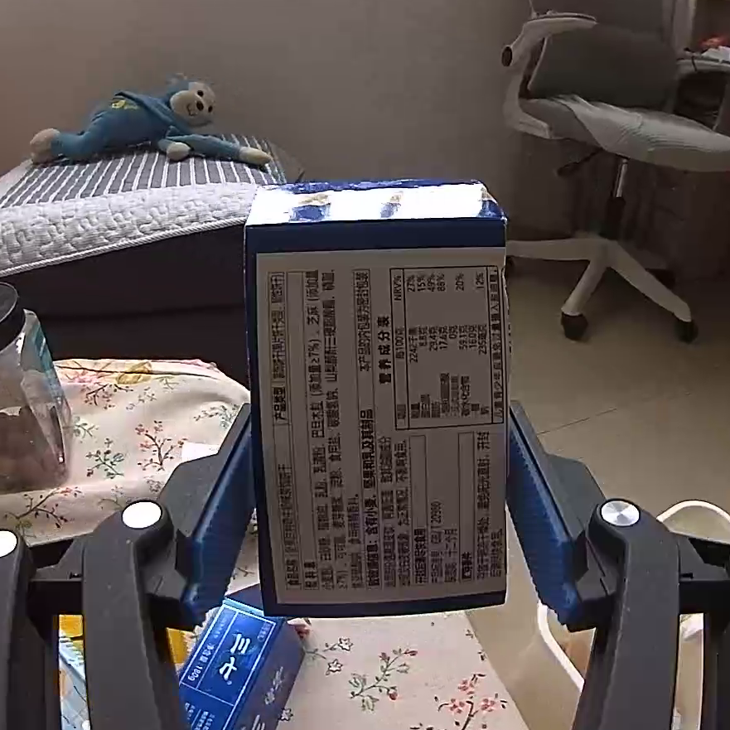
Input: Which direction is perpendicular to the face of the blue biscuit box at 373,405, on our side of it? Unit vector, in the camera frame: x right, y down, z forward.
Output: [0.00, 0.07, -1.00]
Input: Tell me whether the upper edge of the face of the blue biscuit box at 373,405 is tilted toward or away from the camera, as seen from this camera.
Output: Toward the camera
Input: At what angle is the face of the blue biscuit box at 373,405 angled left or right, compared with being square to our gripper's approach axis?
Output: Right by 1°
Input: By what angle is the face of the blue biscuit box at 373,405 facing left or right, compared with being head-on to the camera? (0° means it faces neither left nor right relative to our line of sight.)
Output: Right by 1°
